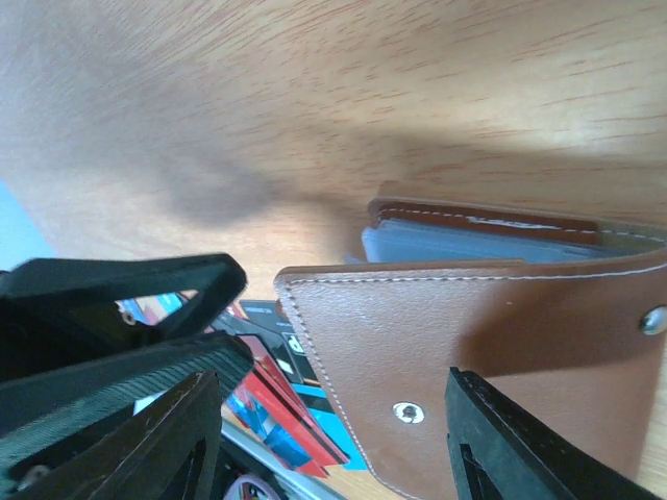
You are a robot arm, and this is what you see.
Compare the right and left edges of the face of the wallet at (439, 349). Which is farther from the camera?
Left.
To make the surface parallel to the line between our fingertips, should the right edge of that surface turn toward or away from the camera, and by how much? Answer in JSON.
{"turn": "away", "degrees": 21}
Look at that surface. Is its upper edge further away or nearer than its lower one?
Nearer.
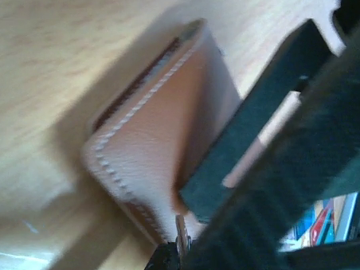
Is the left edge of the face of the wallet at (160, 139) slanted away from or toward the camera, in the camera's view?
Toward.
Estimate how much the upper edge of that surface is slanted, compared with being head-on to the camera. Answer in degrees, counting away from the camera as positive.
6
